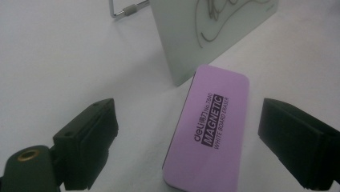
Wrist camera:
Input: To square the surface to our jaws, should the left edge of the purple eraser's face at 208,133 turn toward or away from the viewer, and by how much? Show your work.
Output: Normal (right, down, forward): (0.03, -0.52, -0.86)
Line between the fingertips: (1.00, 0.00, 0.00)
Result: Turn it away from the viewer by 2 degrees
